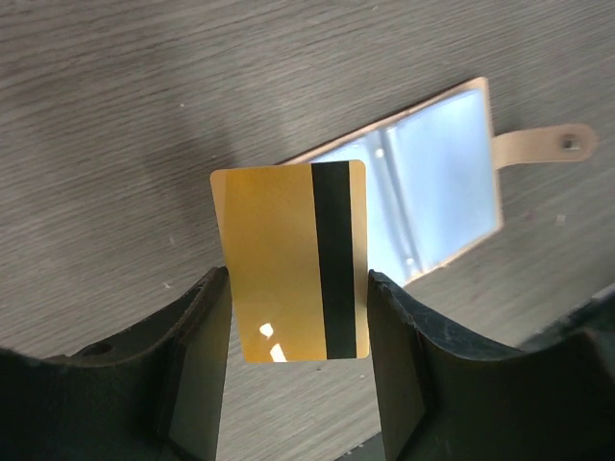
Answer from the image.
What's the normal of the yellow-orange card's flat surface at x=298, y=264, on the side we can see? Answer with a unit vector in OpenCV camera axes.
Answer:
x=-0.02, y=0.37, z=-0.93
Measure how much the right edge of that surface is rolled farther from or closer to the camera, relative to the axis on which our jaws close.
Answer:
Closer by 2 degrees.
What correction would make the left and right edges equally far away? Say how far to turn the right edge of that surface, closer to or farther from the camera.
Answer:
Turn it farther from the camera by 3 degrees.
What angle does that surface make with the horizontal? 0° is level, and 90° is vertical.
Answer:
24 degrees.
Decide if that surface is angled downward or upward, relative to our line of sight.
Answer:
Down.
